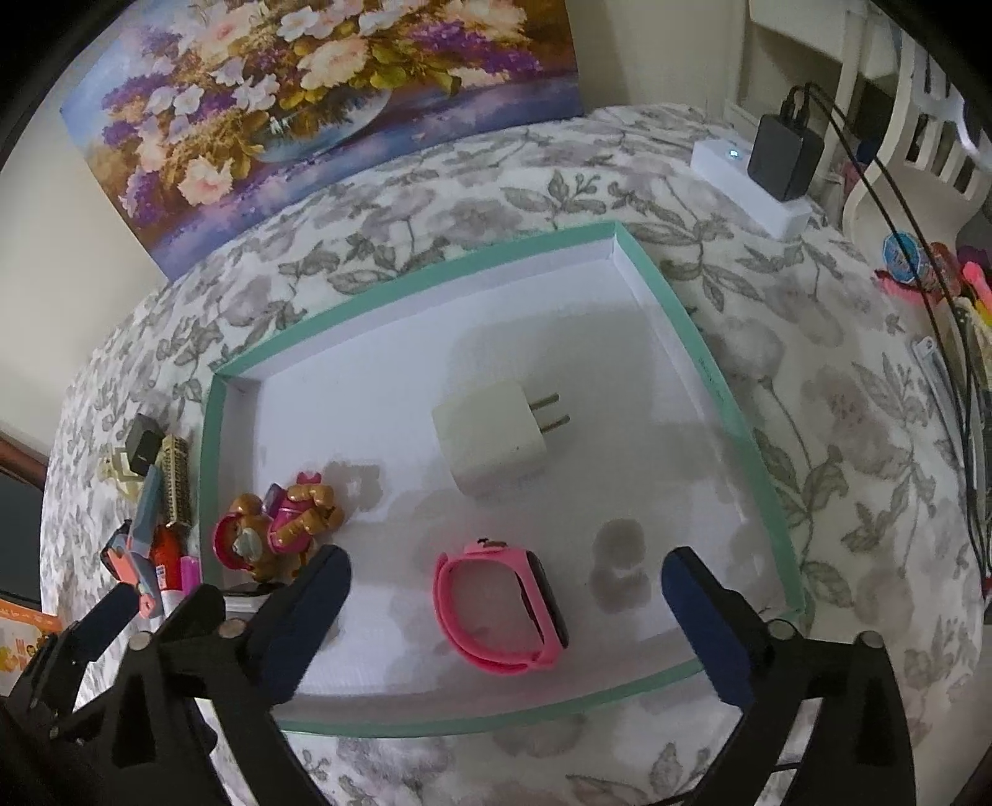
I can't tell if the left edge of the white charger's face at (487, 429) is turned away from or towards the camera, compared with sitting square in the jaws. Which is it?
Away

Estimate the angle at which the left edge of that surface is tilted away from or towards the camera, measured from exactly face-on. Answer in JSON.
{"direction": "away", "degrees": 13}

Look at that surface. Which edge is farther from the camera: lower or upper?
The upper edge

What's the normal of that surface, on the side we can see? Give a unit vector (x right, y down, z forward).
[-0.19, -0.46, -0.87]

